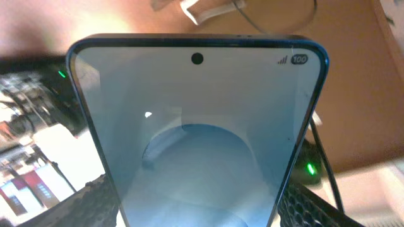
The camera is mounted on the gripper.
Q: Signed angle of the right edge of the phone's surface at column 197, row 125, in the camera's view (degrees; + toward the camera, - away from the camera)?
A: 2
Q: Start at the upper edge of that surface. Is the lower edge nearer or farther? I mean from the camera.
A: farther
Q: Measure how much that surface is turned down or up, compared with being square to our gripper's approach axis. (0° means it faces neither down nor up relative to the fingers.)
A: down by 5°
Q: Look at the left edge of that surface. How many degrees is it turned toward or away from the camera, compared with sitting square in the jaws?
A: 0°
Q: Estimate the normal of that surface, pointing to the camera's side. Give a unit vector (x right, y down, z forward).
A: x=-0.01, y=0.52, z=-0.85
